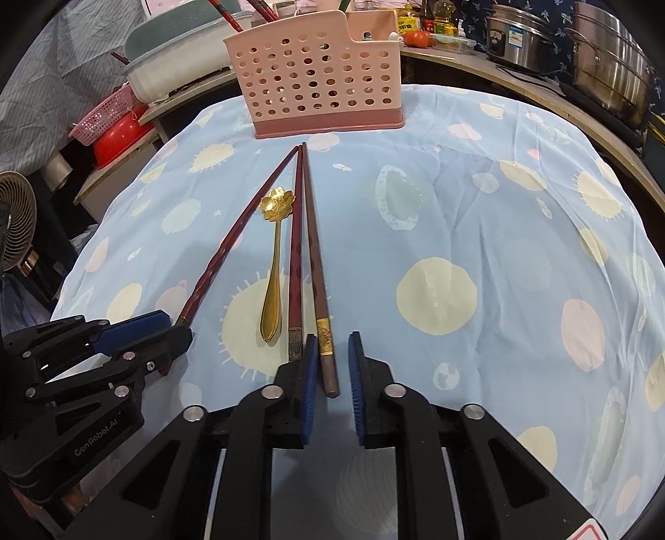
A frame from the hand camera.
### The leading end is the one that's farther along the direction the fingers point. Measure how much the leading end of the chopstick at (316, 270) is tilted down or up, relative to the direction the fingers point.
41° up

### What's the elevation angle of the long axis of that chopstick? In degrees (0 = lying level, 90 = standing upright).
0°

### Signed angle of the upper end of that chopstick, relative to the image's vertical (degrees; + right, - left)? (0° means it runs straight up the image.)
-7

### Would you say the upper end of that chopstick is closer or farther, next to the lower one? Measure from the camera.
Farther

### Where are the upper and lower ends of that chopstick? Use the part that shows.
(303, 143) and (333, 397)

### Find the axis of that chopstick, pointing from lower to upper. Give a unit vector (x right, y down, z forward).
[-0.13, -0.80, 0.59]

